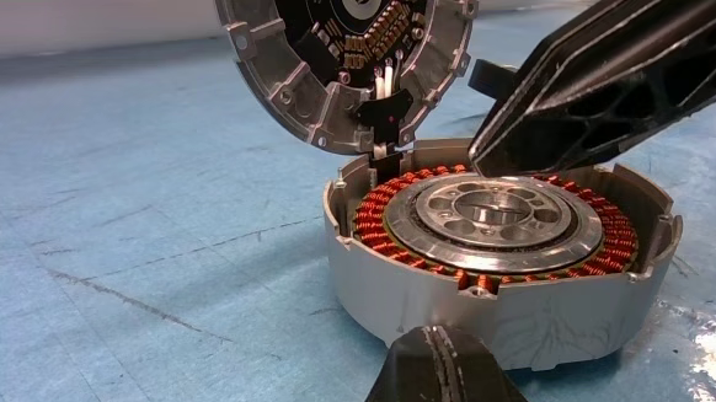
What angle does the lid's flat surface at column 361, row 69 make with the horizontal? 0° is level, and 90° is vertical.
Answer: 78 degrees
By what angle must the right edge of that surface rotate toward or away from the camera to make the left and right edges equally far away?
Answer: turn it toward the camera by 36 degrees
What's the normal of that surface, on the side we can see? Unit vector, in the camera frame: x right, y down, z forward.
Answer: [0.58, 0.15, -0.80]
